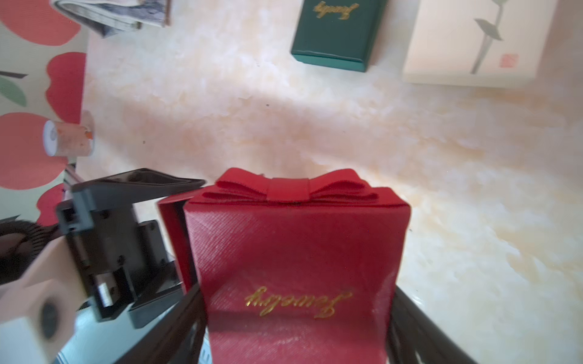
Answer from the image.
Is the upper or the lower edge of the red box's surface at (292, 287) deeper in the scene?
the lower edge
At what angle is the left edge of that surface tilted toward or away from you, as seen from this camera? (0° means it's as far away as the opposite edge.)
3° away from me
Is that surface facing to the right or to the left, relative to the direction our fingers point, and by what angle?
2° to the left
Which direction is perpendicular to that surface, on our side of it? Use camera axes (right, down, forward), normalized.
[-0.05, 0.26, -0.97]
